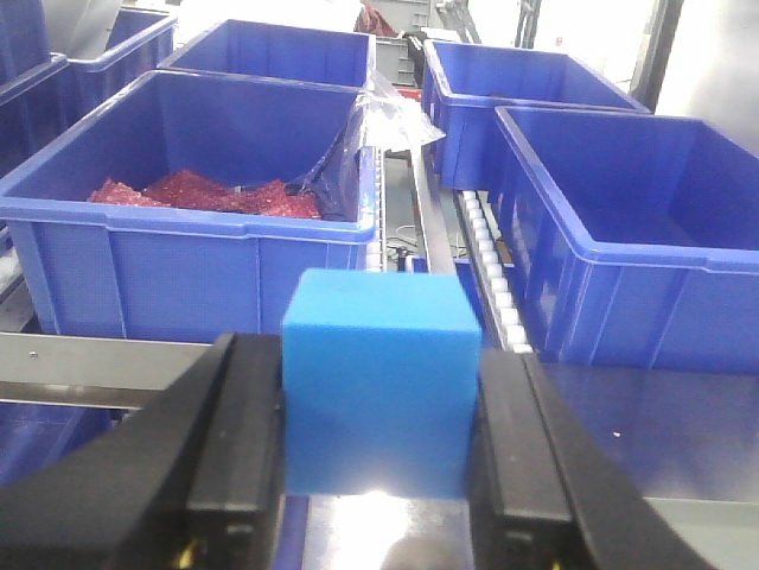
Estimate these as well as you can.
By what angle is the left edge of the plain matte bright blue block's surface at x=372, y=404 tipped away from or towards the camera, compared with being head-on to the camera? 0 degrees
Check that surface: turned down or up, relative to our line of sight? down
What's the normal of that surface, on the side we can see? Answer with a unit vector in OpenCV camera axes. (0.01, 0.49, -0.87)
